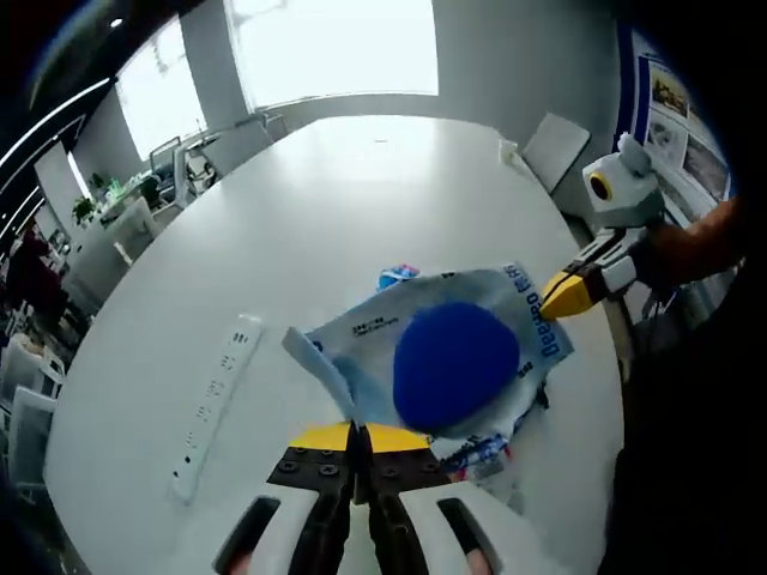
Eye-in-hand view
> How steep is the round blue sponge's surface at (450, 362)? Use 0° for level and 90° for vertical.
24°.
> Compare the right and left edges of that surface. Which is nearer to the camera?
Left.
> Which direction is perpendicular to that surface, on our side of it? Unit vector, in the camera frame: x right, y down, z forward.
(0.21, -0.37, -0.91)
